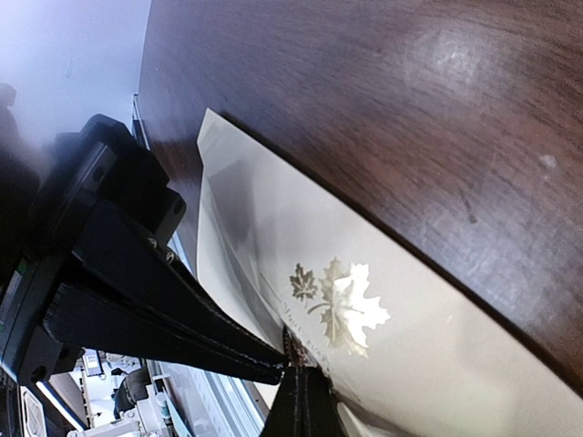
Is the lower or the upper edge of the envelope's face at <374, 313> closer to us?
The upper edge.
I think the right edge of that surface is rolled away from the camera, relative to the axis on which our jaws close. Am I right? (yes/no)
No.
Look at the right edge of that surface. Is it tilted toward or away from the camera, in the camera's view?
Toward the camera.
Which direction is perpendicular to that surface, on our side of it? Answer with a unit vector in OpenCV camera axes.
x=-0.82, y=0.07, z=-0.57
